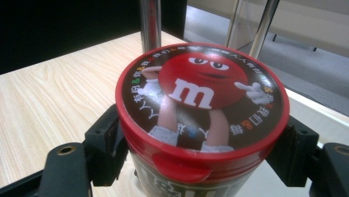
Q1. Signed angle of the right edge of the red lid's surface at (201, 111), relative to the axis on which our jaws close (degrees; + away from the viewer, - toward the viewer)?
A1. 2

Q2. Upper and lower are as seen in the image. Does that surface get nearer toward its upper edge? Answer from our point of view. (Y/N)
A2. N

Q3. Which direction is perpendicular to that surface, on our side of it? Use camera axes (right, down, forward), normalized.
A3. x=0.05, y=-0.70, z=-0.72

